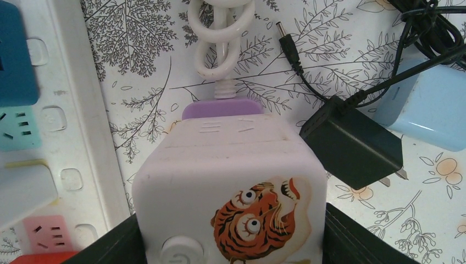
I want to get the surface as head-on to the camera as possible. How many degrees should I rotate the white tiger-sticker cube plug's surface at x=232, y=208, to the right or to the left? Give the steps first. Normal (right, down, forward): x=0.02, y=0.17, z=-0.99
Result: Turn it to the left by 1 deg.
